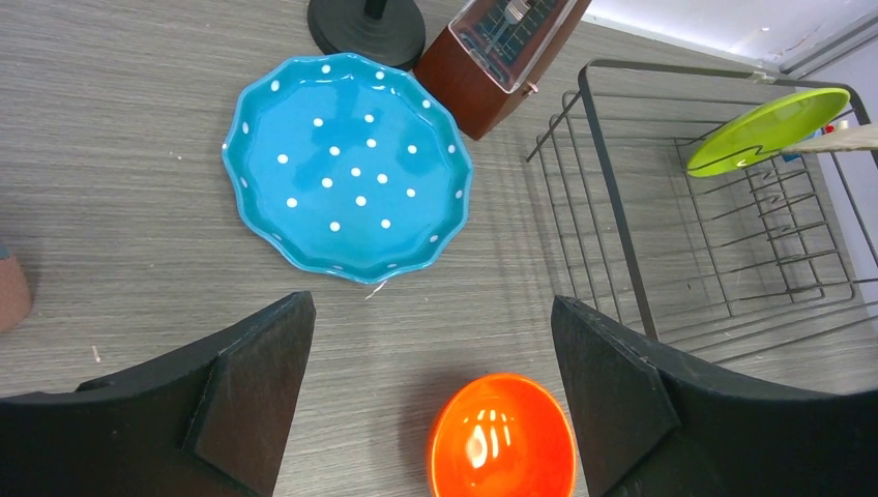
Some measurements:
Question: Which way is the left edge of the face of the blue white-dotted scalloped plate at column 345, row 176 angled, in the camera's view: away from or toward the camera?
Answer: Toward the camera.

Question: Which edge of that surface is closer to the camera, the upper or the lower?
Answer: The lower edge.

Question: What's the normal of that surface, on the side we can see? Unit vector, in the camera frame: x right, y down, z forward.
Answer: x=0.35, y=-0.26, z=-0.90

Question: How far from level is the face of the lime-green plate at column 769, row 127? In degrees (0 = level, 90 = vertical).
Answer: 75°.

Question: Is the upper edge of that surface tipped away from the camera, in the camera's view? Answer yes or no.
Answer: No.

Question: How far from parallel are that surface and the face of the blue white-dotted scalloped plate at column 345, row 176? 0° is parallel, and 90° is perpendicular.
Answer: 75°.

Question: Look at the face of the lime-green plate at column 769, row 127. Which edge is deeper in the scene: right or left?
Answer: The right edge.

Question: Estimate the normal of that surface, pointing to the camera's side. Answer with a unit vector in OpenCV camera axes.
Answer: x=0.20, y=0.86, z=-0.47

